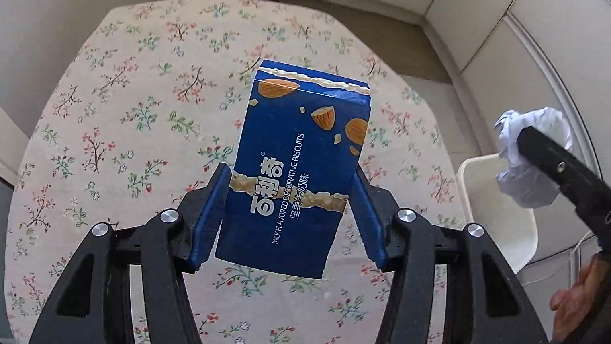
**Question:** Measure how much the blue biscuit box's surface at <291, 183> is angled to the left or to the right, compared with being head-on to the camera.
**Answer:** 0°.

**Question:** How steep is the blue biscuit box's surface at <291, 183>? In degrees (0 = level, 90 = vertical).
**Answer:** 35°.

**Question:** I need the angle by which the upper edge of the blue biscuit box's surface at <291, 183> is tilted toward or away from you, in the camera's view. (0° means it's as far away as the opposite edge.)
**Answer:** Toward by 15°.

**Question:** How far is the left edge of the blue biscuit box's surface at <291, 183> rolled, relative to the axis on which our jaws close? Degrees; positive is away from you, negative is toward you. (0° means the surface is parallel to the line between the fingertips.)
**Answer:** 1

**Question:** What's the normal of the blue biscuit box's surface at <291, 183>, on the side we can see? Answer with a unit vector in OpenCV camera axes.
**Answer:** x=0.05, y=0.22, z=-0.97

